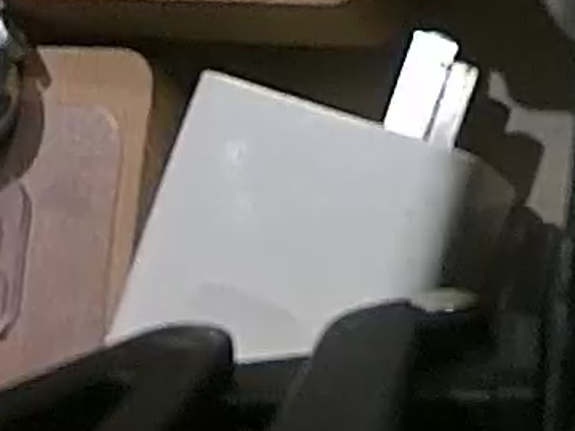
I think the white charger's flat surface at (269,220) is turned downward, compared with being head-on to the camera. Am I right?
No

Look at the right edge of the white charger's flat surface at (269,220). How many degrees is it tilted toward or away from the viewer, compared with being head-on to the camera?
Toward by 24 degrees

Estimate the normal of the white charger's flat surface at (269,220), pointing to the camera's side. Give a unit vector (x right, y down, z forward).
(-0.39, -0.16, -0.91)

